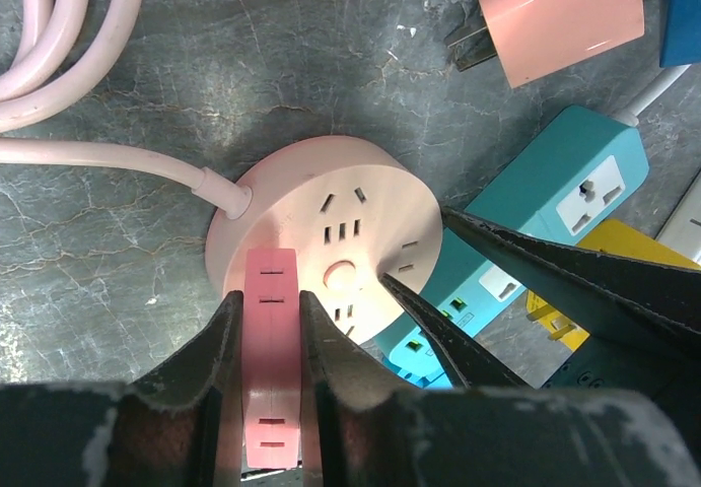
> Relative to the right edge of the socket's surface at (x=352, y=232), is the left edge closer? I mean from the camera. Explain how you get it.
Normal (right, down, forward): x=0.48, y=0.52, z=-0.71
Result: Yes
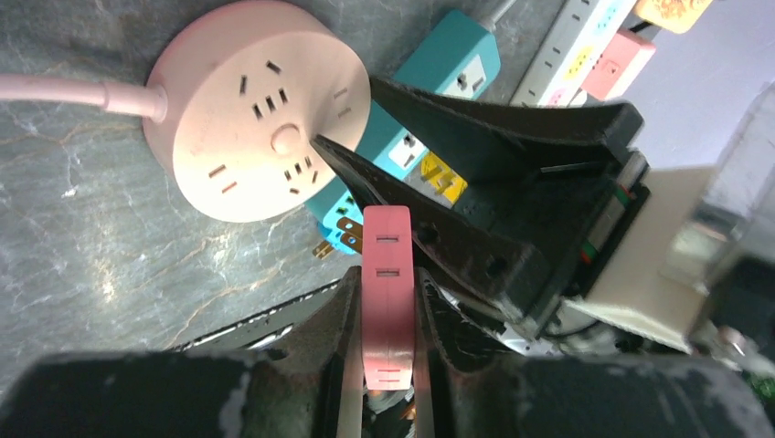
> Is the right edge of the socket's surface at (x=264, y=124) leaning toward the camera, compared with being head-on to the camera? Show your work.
Normal (right, down, forward): x=0.64, y=0.65, z=-0.40
Result: No
